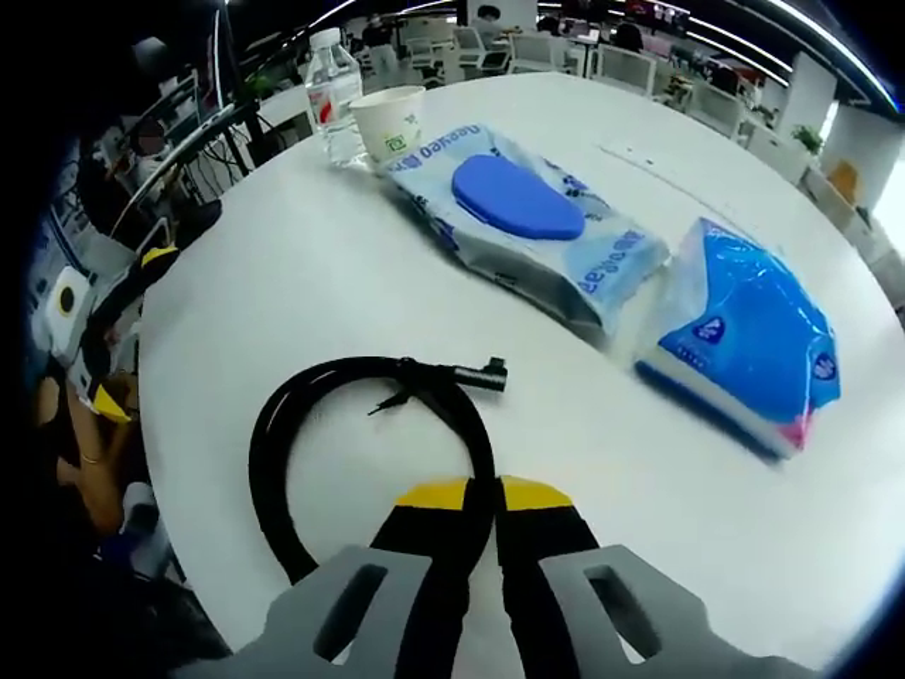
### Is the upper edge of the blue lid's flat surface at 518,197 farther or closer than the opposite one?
farther

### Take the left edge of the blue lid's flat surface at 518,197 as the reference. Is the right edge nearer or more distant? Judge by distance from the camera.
more distant

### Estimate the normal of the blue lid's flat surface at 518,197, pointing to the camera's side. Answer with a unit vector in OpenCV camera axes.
(0.07, -0.49, -0.87)

